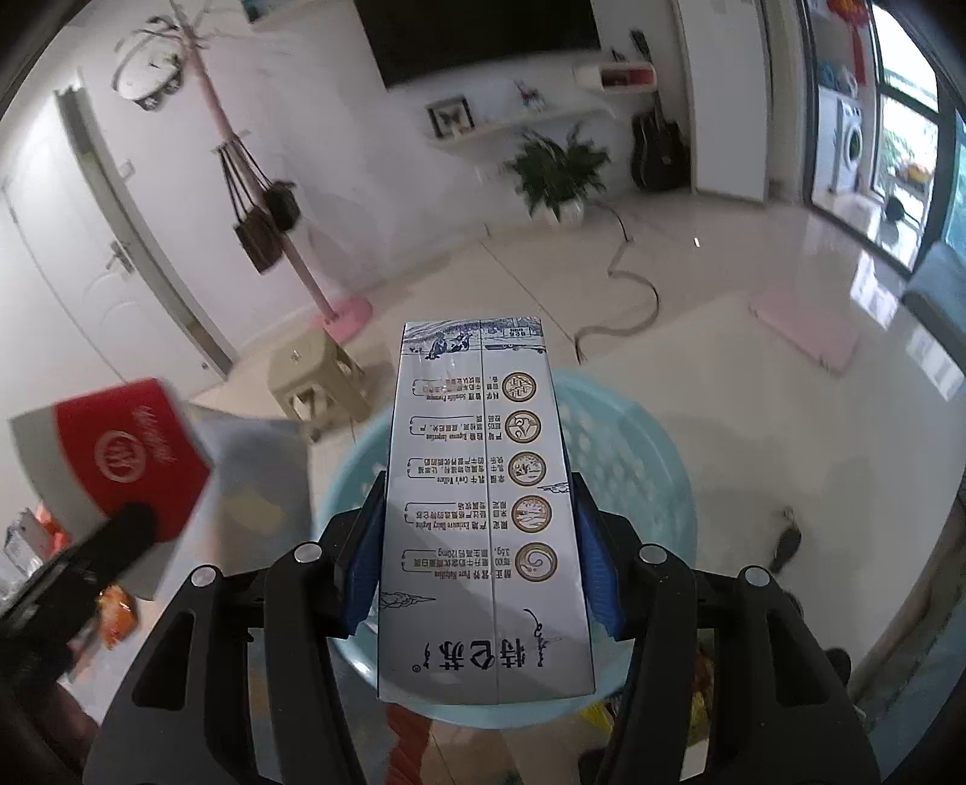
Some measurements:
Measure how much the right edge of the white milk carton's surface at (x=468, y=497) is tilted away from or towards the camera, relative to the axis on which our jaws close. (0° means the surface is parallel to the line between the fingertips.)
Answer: 1 degree towards the camera
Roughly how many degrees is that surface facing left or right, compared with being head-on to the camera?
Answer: 3 degrees left
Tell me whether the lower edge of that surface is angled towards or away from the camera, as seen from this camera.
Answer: Towards the camera
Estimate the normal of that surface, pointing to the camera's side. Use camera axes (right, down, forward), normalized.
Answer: x=-0.02, y=-0.56, z=-0.83
